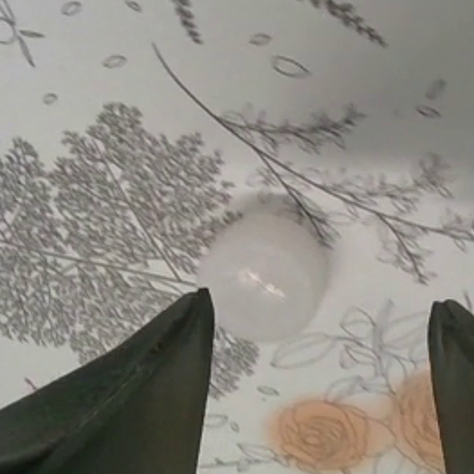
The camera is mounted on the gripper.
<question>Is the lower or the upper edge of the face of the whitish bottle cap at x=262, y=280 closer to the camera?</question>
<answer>the upper edge</answer>
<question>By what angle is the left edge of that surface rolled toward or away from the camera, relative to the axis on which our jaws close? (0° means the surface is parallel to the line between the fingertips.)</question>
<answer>away from the camera by 10°</answer>
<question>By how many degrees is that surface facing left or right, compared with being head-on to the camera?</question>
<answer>left by 17°</answer>
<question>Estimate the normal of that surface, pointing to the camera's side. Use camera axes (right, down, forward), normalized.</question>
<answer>(-0.29, 0.43, -0.85)</answer>
